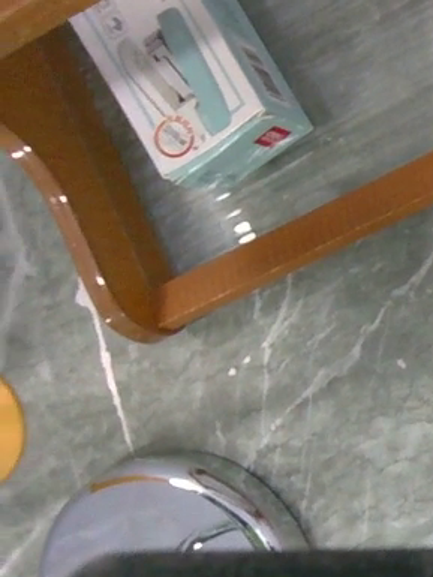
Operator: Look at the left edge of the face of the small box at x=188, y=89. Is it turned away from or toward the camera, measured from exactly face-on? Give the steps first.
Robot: Normal (right, down, forward): (-0.63, -0.01, -0.78)
Result: away
